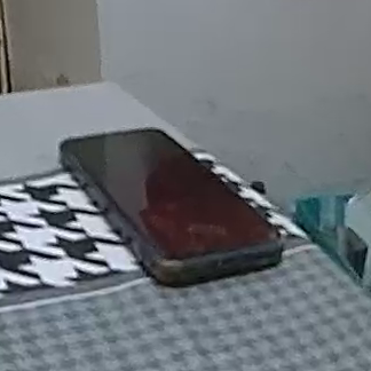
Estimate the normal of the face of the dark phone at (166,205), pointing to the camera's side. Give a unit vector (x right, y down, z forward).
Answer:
(0.06, -0.90, -0.44)
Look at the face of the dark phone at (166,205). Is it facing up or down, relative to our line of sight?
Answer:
up
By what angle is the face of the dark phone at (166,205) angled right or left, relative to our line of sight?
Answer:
6° right
